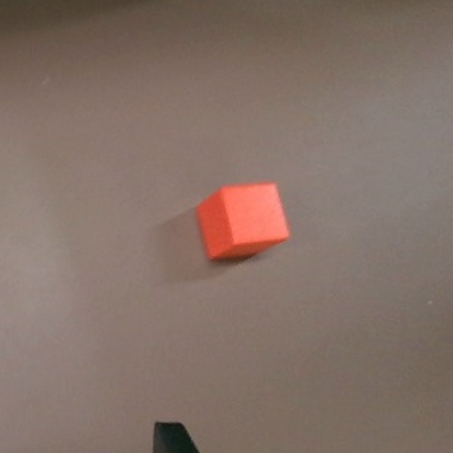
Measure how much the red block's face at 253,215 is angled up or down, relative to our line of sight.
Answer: 19 deg up
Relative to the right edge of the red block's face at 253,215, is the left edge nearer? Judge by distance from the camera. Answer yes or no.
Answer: yes
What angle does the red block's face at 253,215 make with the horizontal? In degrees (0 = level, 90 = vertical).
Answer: 1 deg
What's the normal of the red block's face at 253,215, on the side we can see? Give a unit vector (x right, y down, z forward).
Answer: [0.45, -0.27, -0.85]
